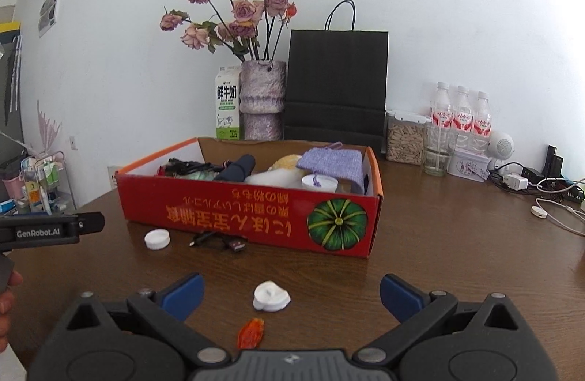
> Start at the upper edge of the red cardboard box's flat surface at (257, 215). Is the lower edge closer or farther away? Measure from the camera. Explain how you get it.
Normal (right, down, forward): x=-0.21, y=0.41, z=-0.89
Result: farther away
